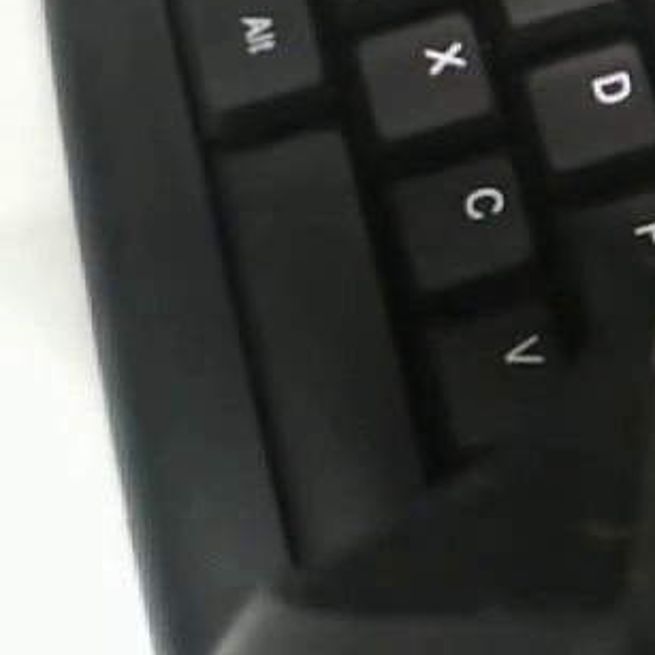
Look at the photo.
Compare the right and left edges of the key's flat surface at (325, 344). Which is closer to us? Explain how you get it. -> Normal (right, down, forward): (-0.37, 0.05, -0.93)
Result: Right
